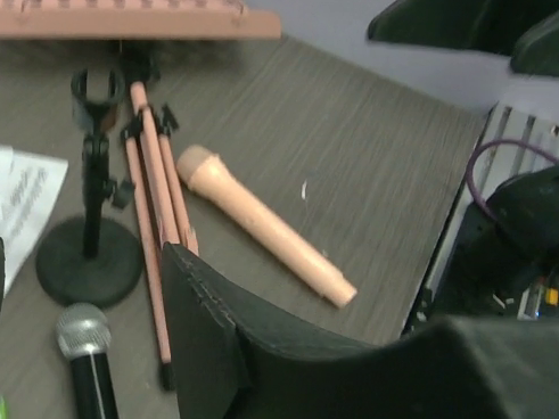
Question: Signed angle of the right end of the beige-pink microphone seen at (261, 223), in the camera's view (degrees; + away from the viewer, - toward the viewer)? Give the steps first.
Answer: Ends: right (349, 301); left (182, 153)
Axis, left to right (right, down, forward): [0.74, 0.67, -0.10]
Result: -7

